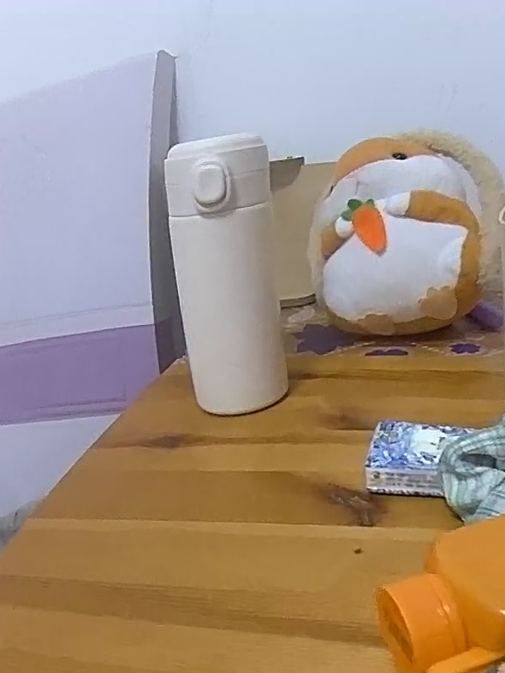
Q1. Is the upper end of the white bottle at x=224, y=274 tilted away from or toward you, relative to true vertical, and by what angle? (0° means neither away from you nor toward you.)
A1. 4 deg toward

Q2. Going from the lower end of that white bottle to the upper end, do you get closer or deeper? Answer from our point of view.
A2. Closer

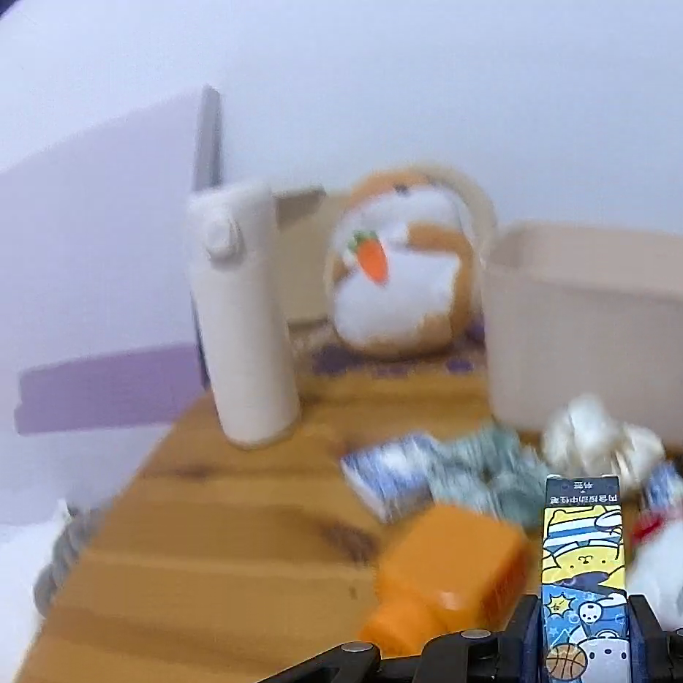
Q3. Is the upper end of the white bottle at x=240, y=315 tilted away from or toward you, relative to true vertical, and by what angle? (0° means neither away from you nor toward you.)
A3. 4 deg toward

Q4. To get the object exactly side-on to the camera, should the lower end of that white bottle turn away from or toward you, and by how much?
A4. Turn it 21 deg toward me

